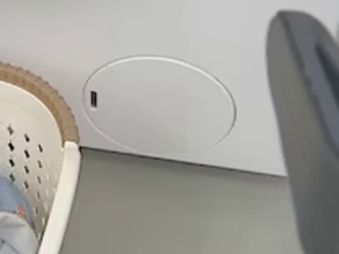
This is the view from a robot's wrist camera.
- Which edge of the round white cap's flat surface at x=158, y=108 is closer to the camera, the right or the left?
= Right
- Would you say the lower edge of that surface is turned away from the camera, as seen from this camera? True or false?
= True
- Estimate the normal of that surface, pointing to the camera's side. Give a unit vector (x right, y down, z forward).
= x=-0.10, y=0.78, z=-0.61
